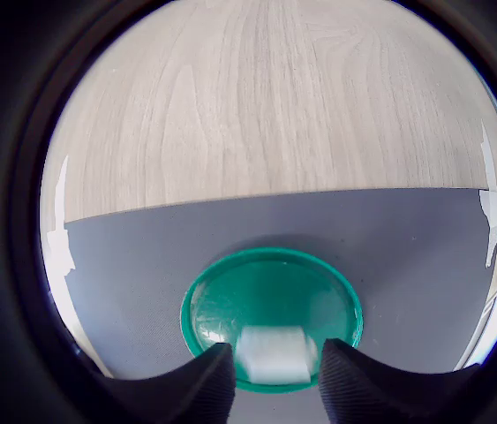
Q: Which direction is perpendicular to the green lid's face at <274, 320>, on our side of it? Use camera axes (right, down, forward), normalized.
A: x=-0.09, y=0.04, z=-0.99
